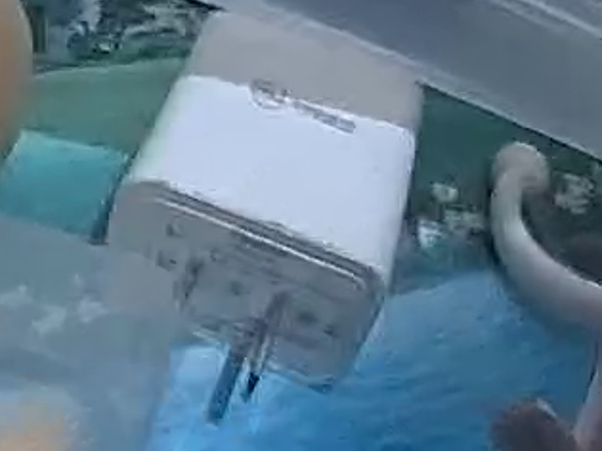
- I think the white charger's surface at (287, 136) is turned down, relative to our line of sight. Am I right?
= no
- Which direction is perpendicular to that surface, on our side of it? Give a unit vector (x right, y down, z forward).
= x=0.31, y=-0.66, z=-0.69
